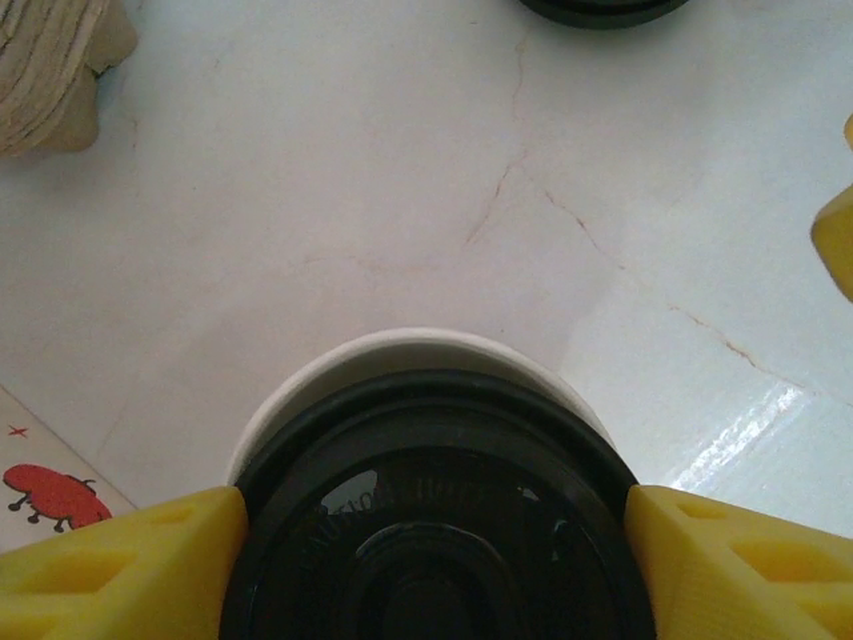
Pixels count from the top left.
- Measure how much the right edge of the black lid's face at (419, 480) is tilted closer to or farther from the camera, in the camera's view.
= 2° closer
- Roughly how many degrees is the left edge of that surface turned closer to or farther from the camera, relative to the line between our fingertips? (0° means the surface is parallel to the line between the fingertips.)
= 0°
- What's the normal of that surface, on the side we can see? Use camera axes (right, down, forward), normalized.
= [-0.01, -0.08, -1.00]
